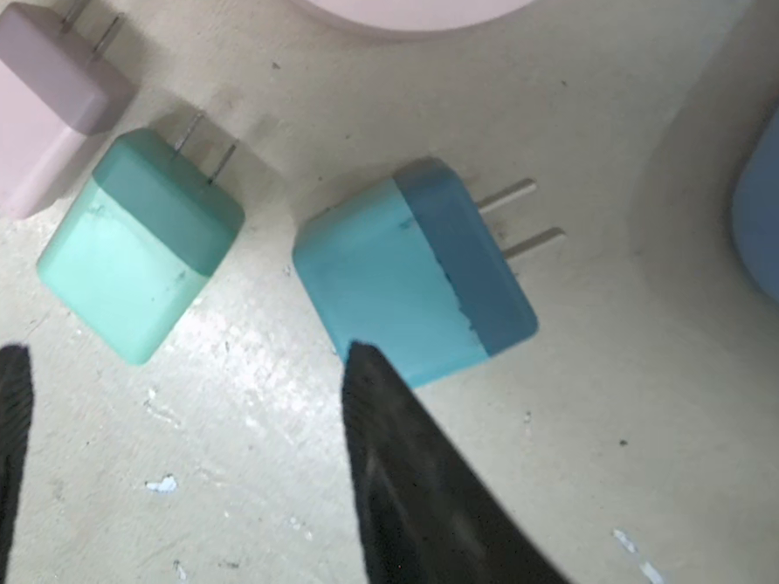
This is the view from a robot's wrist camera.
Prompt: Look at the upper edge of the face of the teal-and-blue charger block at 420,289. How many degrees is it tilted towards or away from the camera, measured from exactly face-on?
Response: Towards by 19 degrees

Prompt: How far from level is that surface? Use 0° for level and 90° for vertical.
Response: 1 degree

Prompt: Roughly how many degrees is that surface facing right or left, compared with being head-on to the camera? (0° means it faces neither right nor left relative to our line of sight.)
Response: Right by 7 degrees

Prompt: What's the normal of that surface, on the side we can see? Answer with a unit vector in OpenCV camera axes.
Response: x=0.08, y=0.32, z=-0.94

